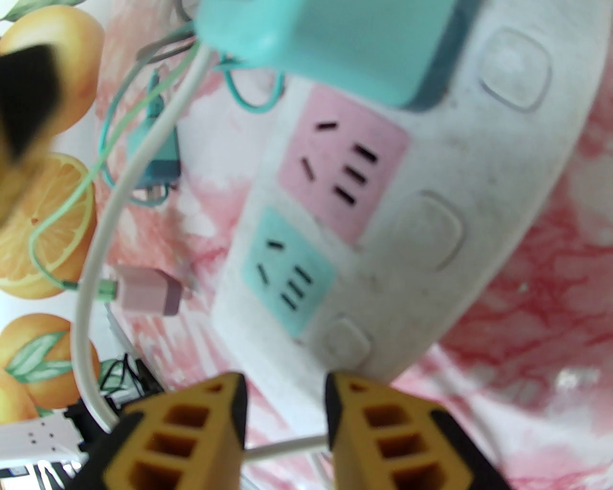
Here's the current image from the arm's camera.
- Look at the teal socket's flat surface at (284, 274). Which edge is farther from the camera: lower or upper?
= The lower edge
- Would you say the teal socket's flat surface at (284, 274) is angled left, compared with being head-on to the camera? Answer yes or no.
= Yes
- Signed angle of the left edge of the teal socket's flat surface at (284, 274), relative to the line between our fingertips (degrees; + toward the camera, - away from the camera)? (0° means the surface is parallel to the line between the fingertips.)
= -46
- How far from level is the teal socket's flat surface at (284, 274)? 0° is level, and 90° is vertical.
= 1 degree
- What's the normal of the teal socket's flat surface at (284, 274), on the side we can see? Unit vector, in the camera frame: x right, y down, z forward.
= (-0.68, 0.17, -0.72)
